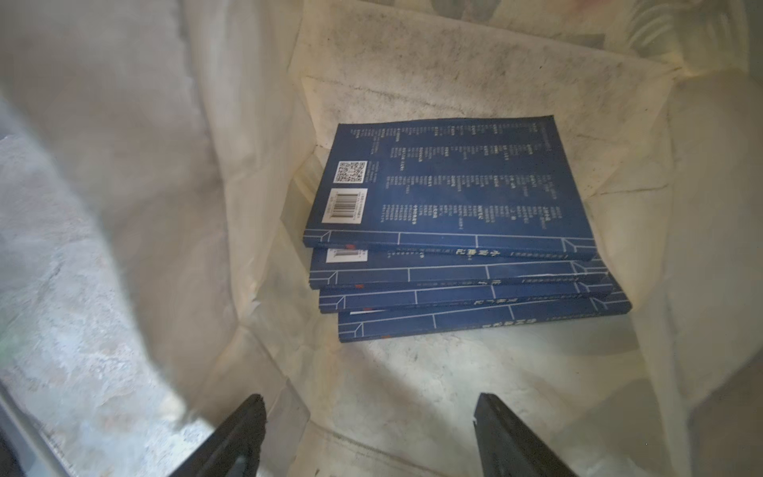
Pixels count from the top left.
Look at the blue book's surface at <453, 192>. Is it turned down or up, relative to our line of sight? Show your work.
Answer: Normal (right, down, forward): (-0.08, -0.52, -0.85)
Result: Up.
